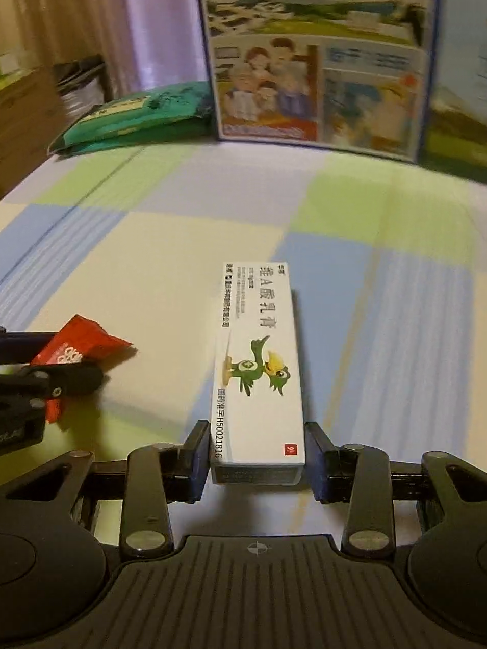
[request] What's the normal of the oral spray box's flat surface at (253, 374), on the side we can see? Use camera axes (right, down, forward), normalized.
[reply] x=-0.06, y=-0.68, z=-0.73
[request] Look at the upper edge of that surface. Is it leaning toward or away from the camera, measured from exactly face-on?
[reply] Away.
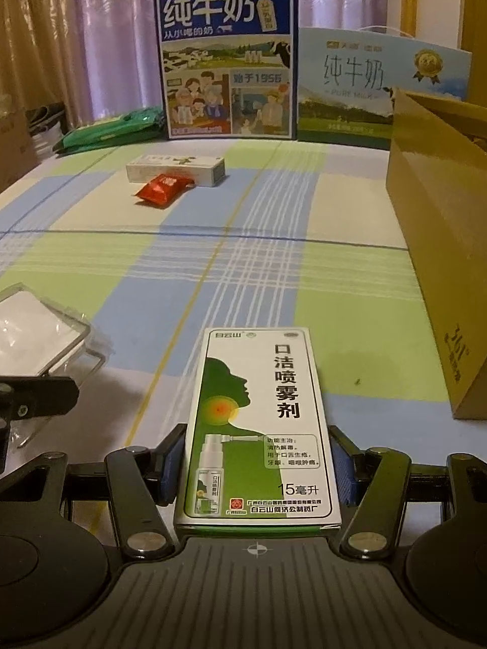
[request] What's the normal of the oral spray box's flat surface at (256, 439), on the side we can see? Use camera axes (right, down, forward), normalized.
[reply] x=-0.04, y=-0.77, z=-0.63
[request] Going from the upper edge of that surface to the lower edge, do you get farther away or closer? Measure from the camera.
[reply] Closer.
